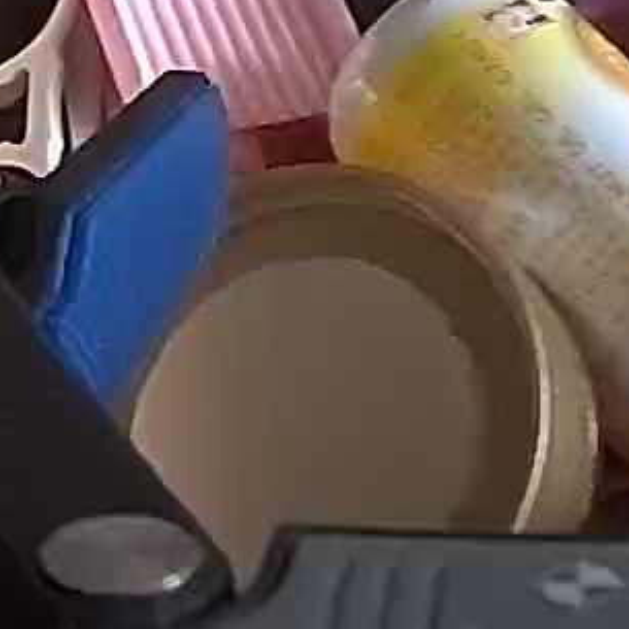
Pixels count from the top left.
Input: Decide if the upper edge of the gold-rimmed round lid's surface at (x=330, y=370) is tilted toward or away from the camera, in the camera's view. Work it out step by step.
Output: Normal (right, down, forward): x=-0.44, y=-0.31, z=-0.84
Result: Away.
